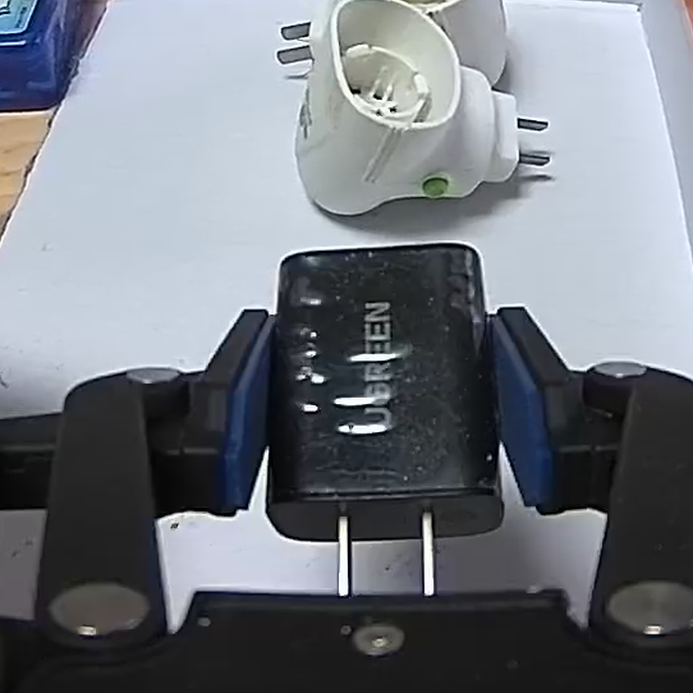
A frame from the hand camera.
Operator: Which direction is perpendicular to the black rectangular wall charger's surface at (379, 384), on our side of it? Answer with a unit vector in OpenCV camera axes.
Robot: (-0.07, -0.48, -0.88)
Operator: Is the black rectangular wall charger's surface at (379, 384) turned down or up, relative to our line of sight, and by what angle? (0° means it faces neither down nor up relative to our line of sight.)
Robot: Up by 26°
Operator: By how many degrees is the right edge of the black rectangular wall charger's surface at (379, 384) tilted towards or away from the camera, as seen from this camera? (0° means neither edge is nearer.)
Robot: Towards the camera by 3°
